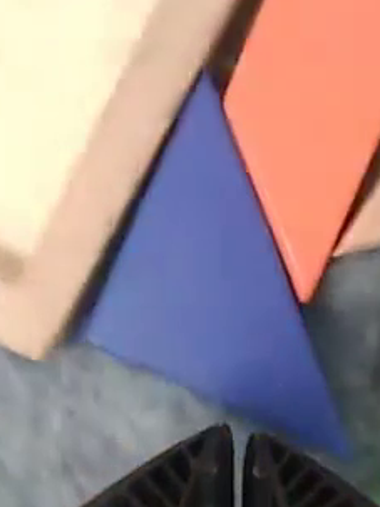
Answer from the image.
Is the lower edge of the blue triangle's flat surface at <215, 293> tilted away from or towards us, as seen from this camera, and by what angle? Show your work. Normal (right, down, forward): (-0.10, 0.05, -0.99)
Result: 6° away from us
